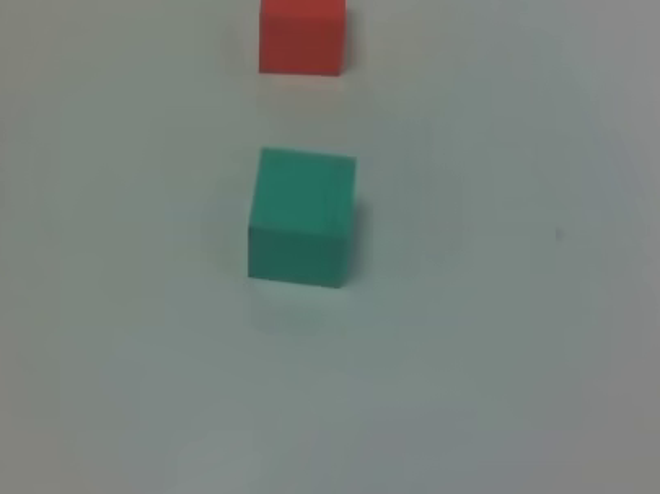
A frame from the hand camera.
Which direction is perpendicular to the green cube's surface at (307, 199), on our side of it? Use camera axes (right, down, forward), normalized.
x=0.09, y=-0.51, z=-0.85

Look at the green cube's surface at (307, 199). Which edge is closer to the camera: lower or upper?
the lower edge

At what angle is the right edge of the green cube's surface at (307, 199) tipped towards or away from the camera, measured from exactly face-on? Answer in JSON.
{"direction": "away", "degrees": 5}

